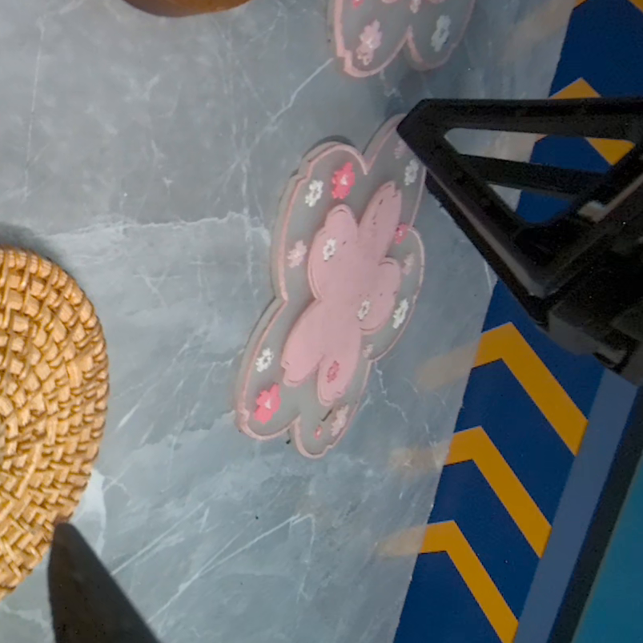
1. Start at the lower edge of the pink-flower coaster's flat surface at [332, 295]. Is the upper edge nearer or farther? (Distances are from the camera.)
Nearer.
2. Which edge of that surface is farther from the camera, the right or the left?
The right edge.
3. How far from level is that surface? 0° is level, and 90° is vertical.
0°.
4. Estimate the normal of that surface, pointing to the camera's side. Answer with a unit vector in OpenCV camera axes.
(0.88, 0.30, -0.36)
